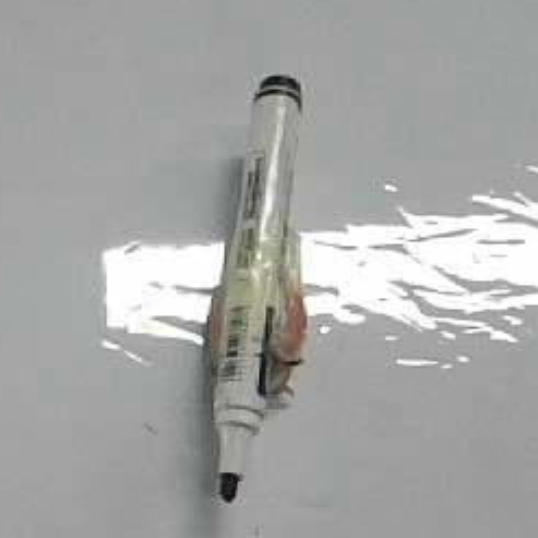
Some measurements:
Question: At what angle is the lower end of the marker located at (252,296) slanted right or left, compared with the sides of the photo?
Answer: 8 degrees left

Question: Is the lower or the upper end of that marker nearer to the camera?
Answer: the lower end

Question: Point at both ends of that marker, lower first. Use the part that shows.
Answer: (225,500) and (281,76)

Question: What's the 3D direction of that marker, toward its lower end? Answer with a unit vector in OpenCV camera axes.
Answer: [-0.10, 0.88, -0.47]

